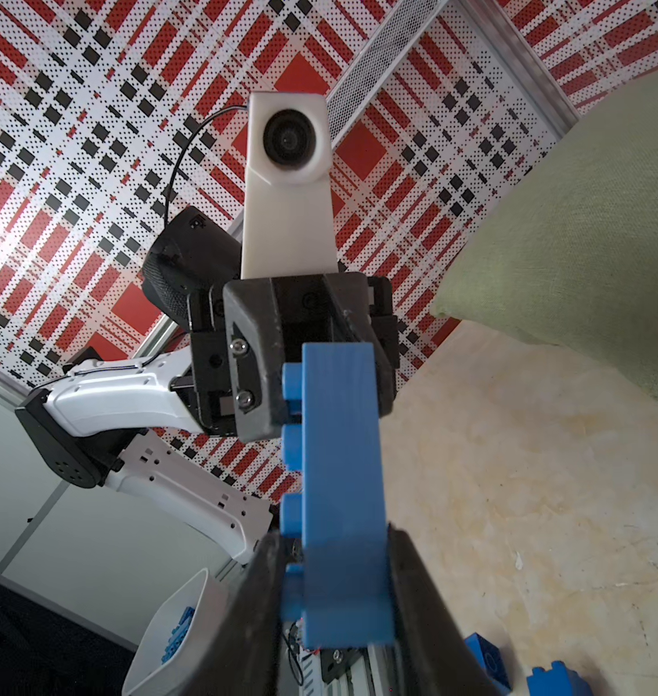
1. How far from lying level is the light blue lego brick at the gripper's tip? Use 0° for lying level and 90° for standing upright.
28°.
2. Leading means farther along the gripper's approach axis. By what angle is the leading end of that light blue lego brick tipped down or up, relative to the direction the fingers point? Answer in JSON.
{"direction": "up", "degrees": 37}
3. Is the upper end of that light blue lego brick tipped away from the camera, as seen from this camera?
Yes.
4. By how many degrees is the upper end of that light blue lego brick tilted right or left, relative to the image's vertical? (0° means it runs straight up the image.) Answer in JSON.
{"direction": "left", "degrees": 2}
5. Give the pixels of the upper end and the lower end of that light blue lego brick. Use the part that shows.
(338, 342) and (349, 647)
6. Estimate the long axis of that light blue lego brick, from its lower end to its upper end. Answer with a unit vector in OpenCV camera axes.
x=-0.02, y=-0.90, z=0.43
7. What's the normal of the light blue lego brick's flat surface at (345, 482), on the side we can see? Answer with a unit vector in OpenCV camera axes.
x=0.05, y=-0.43, z=-0.90
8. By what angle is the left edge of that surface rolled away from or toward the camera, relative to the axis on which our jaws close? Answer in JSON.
{"direction": "toward", "degrees": 3}
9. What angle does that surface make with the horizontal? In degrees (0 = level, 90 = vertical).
62°.
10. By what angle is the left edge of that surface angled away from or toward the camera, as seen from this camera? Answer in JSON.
{"direction": "toward", "degrees": 5}
